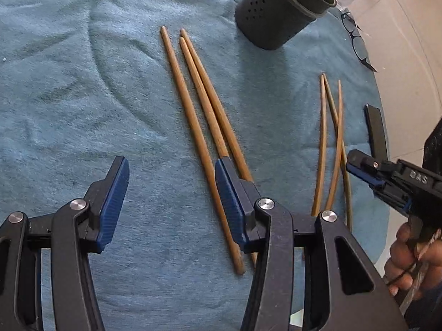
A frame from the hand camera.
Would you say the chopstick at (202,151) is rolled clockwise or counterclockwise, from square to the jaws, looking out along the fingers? Counterclockwise.
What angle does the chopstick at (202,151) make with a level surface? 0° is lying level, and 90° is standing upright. 0 deg.
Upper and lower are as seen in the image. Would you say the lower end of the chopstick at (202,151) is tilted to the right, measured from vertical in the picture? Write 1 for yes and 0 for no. 1
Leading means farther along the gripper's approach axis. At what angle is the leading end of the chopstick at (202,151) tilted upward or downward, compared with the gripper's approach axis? Upward by 60 deg.
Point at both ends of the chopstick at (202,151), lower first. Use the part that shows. (239,274) and (161,26)
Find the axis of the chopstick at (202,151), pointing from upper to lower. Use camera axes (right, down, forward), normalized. [0.30, 0.95, 0.08]
